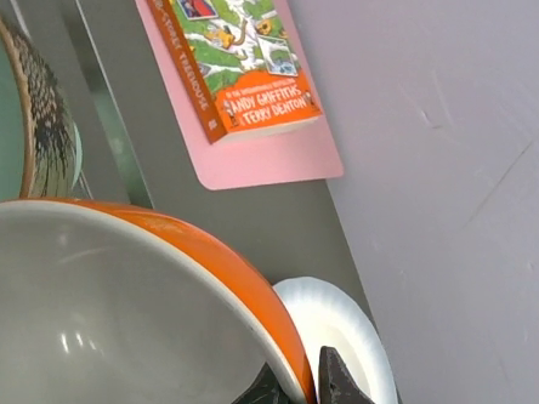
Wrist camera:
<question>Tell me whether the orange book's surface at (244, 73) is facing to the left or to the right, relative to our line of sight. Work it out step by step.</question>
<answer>Normal (right, down, forward): (0.64, -0.35, -0.69)
Result: to the right</answer>
